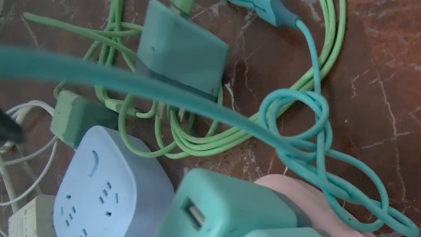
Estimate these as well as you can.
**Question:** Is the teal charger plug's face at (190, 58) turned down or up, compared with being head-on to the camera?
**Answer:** Down

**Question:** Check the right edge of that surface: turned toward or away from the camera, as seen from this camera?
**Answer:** Away from the camera

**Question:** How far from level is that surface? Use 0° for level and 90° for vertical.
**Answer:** 85°

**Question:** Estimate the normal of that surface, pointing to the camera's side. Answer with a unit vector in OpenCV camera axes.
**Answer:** [0.39, 0.35, -0.85]

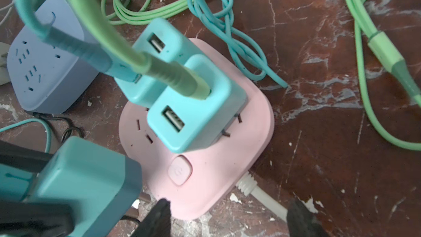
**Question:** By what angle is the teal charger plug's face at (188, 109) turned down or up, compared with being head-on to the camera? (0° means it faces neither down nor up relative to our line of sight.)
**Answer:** Up by 5°

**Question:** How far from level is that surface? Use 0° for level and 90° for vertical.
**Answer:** 5°

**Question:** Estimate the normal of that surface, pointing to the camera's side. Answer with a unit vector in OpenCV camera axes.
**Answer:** [-0.33, -0.03, -0.94]

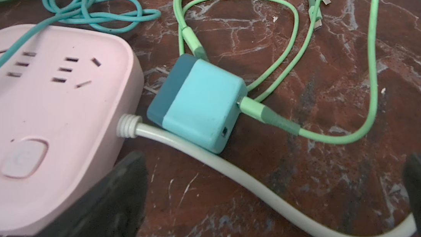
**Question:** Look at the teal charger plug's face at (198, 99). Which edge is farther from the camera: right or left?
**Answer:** The left edge

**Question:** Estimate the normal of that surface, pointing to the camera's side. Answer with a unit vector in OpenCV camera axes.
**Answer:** [-0.23, -0.21, -0.95]

